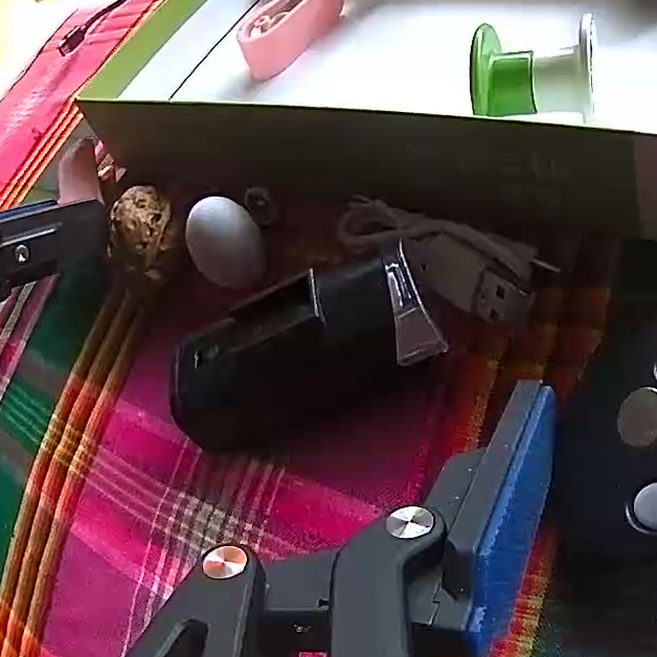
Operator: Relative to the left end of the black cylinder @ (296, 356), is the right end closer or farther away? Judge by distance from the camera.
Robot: Closer
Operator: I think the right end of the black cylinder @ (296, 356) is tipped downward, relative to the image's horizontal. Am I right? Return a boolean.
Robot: False
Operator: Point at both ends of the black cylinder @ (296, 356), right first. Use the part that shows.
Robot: (421, 291) and (175, 422)
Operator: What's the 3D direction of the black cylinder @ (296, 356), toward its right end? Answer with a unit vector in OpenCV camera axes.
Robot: [0.85, -0.44, -0.29]
